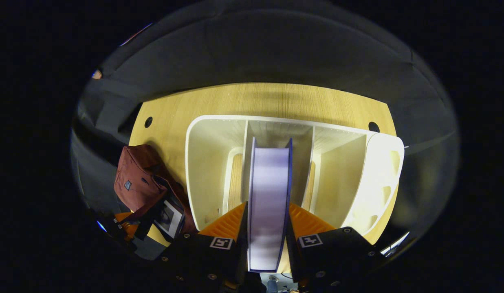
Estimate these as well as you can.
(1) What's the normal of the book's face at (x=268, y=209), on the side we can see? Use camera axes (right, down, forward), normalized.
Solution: x=-0.07, y=-0.30, z=-0.95
